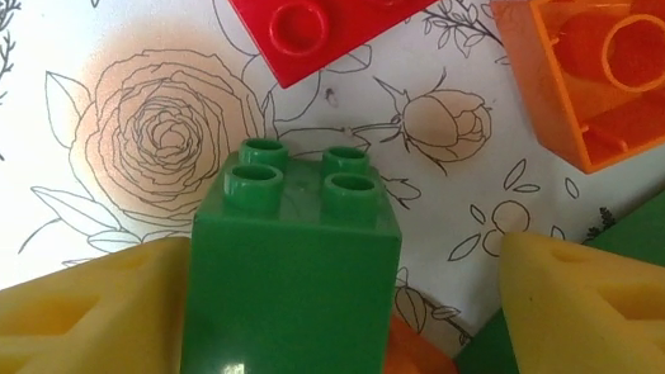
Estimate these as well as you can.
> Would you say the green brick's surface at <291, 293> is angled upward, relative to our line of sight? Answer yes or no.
No.
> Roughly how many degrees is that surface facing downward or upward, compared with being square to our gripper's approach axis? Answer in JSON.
{"direction": "up", "degrees": 17}
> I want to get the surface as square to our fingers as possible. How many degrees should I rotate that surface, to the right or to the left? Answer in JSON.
{"turn": "left", "degrees": 2}
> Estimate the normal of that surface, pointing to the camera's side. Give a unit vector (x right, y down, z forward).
[0.02, 0.37, -0.93]
